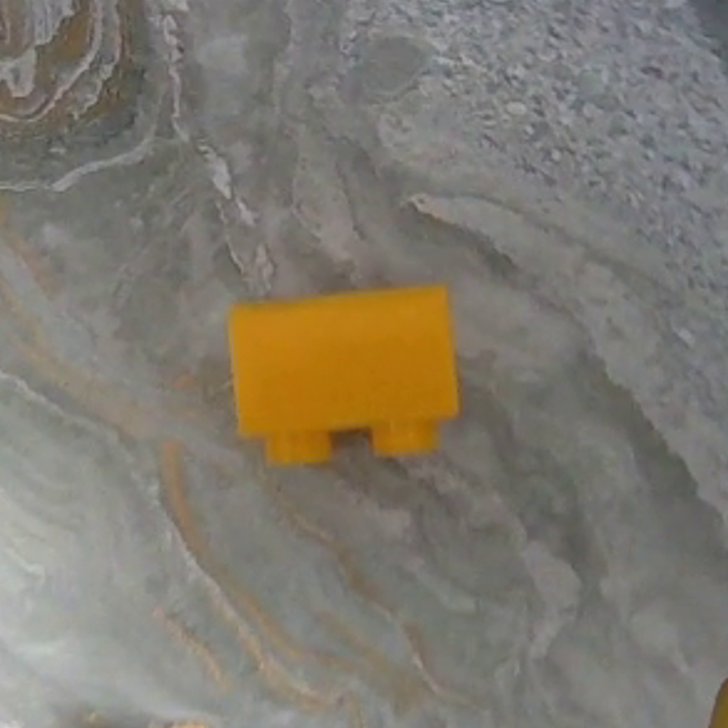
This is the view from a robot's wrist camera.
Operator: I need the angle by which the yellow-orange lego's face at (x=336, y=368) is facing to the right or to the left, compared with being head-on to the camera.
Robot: To the left by 2°.
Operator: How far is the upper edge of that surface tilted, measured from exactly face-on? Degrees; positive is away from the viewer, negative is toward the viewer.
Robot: 1
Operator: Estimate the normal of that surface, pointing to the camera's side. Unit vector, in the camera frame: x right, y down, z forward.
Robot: (0.00, -0.02, -1.00)
